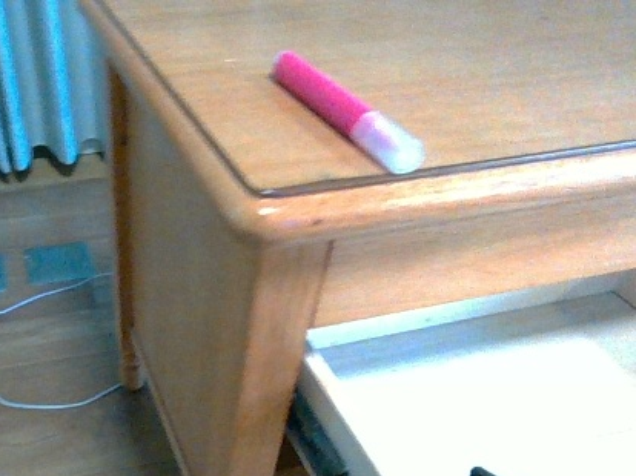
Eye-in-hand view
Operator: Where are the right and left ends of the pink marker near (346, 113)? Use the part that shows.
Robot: (419, 166) and (274, 60)
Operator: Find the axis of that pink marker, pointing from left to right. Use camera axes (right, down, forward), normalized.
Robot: x=0.49, y=0.52, z=-0.70
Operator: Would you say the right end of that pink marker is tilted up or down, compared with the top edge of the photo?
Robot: down
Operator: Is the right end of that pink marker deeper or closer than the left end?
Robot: closer
